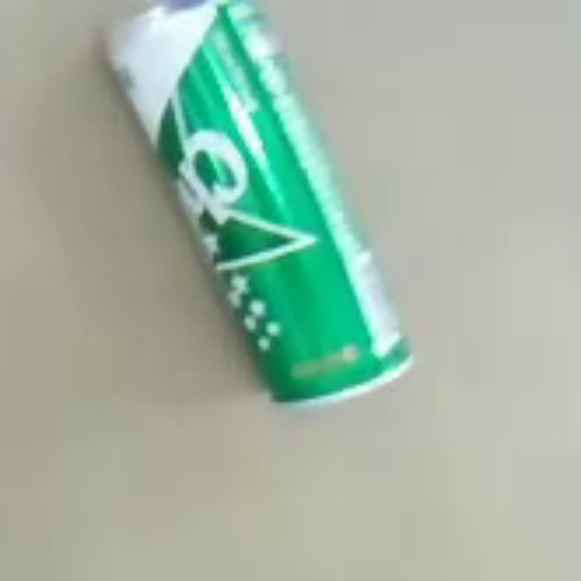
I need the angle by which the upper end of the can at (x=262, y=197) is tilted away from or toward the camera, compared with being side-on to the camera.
toward by 5°

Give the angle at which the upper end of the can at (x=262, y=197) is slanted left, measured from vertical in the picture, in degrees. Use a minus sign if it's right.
27

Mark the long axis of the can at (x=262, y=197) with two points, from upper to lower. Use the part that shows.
(x=157, y=4) and (x=353, y=397)

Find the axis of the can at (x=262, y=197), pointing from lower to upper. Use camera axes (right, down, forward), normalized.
(-0.39, -0.91, -0.16)

